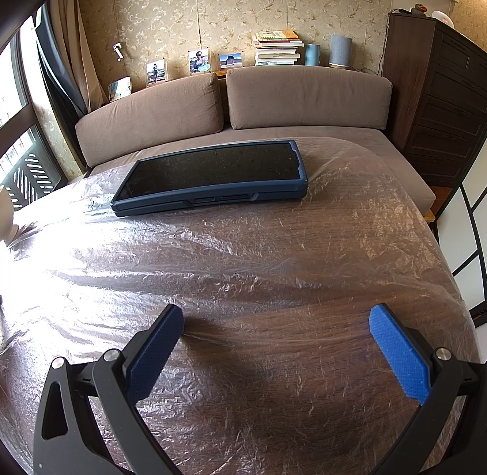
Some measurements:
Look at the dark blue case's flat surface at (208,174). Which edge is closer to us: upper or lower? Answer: the lower edge
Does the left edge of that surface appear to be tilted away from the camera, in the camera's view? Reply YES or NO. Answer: YES
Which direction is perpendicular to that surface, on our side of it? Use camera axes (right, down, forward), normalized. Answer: x=-0.11, y=-0.62, z=-0.78
